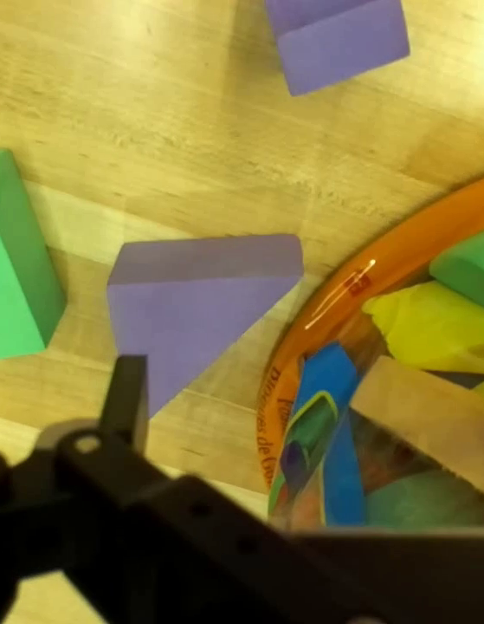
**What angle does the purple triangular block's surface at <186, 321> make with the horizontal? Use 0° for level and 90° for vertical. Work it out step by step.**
Normal (right, down, forward): x=0.02, y=0.47, z=-0.88
Up: x=-0.02, y=0.50, z=-0.87
Result: 3 degrees

